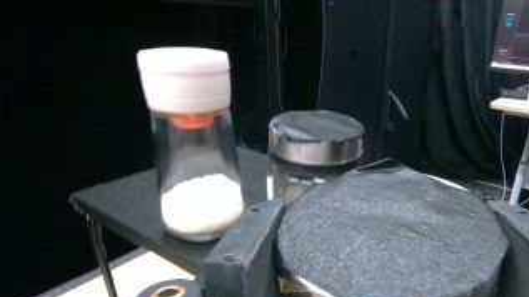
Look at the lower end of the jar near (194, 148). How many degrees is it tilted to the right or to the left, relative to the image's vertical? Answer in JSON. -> {"direction": "right", "degrees": 7}
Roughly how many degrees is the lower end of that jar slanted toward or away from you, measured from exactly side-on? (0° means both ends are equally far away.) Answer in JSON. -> {"direction": "away", "degrees": 17}
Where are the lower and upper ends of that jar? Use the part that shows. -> (205, 241) and (182, 47)
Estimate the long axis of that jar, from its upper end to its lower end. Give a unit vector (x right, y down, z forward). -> x=0.02, y=0.96, z=0.29
